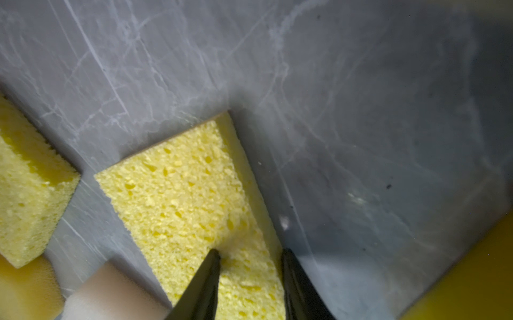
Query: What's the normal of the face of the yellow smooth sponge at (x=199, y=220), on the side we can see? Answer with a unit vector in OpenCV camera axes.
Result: x=-0.19, y=0.34, z=-0.92
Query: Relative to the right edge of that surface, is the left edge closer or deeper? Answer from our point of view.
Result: Deeper
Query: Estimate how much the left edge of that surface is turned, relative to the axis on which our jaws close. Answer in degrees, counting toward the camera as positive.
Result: -13
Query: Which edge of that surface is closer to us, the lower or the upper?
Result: The upper edge
